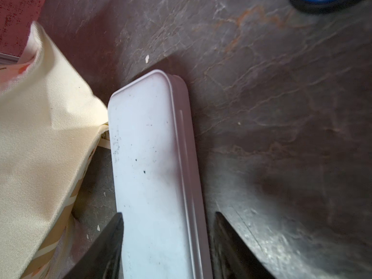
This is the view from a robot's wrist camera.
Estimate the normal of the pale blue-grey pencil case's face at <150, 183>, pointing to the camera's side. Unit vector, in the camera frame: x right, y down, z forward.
(-0.53, 0.06, -0.84)

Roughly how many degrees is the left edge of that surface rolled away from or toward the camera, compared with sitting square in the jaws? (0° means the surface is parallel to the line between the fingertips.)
Away by 39°.

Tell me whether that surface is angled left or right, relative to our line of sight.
Left.

